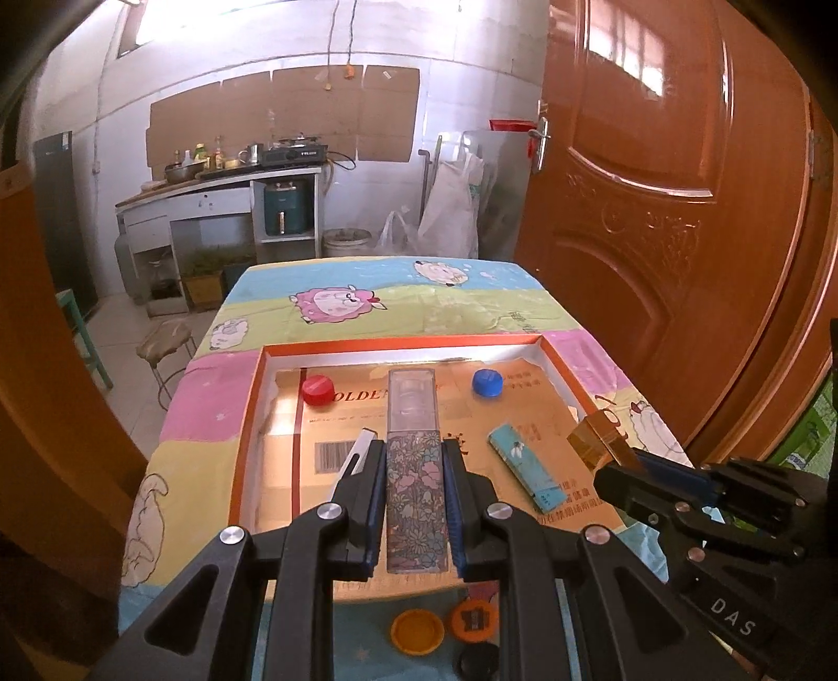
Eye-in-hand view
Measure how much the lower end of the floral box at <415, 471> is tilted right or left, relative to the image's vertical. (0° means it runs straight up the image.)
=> right by 1°
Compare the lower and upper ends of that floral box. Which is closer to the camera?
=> lower
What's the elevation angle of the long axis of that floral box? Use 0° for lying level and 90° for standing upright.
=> 18°
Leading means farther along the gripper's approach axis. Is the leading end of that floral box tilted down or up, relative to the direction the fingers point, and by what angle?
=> up by 42°
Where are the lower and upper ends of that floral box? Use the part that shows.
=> <417, 573> and <413, 368>
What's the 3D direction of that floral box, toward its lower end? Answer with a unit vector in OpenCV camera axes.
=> [0.02, 0.79, -0.61]
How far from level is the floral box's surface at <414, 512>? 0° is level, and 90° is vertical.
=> 24°
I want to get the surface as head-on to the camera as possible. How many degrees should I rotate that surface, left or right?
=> turn it right by 5°
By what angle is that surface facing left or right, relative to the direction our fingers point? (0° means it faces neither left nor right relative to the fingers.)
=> left by 8°
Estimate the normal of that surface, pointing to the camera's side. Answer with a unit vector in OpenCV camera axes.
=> [-0.08, -0.55, -0.83]
